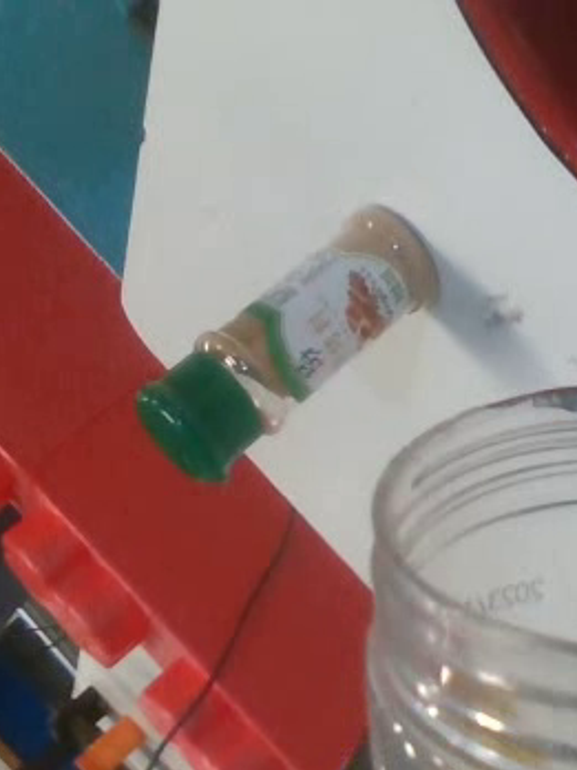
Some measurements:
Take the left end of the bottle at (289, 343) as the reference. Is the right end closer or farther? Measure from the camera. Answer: farther
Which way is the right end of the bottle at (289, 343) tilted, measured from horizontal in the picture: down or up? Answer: up
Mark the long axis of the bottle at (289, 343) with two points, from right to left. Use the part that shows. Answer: (419, 237) and (161, 447)
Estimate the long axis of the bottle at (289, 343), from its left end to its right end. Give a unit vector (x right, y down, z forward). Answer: (0.73, -0.60, 0.33)
